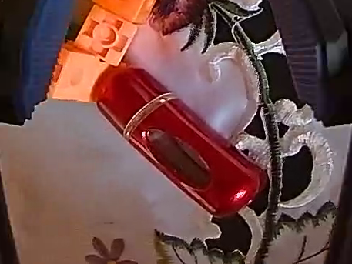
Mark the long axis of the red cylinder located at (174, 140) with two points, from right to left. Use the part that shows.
(249, 202) and (104, 72)
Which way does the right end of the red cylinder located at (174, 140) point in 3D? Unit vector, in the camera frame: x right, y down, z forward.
[0.68, 0.67, -0.29]
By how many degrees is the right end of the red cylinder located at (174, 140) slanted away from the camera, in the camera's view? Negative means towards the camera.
-17
